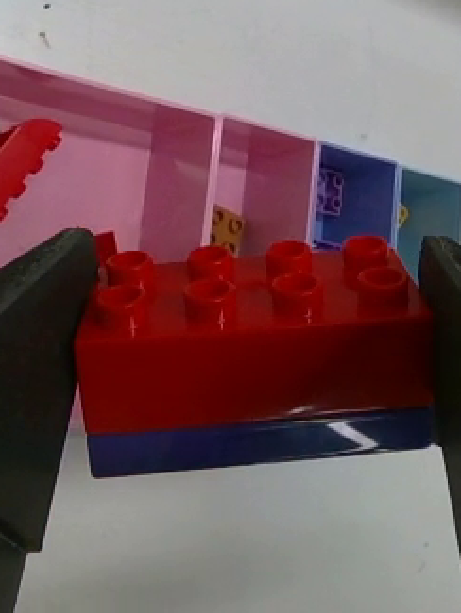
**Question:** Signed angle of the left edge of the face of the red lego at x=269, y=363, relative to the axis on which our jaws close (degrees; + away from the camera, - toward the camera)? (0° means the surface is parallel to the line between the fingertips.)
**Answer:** -5

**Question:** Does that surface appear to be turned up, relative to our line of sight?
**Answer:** no

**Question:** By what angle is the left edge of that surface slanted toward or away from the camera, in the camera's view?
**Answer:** 4° toward the camera

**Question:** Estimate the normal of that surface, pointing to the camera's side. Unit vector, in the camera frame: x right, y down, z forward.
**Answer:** [0.01, 0.47, -0.88]

